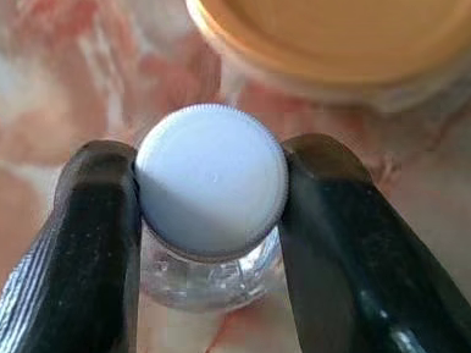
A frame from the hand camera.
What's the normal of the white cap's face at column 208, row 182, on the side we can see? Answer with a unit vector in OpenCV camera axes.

[0.08, -0.23, -0.97]

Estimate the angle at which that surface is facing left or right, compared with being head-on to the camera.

2 degrees right

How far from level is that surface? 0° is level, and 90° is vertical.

2 degrees

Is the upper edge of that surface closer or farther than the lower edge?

farther

